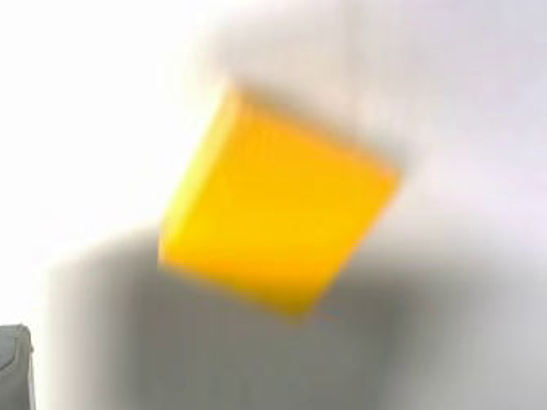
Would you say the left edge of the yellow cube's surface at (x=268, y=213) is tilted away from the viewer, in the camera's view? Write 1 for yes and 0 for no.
0

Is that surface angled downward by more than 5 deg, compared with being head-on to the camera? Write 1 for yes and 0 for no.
1

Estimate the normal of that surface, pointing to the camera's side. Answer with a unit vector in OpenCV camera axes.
[0.15, 0.25, -0.96]

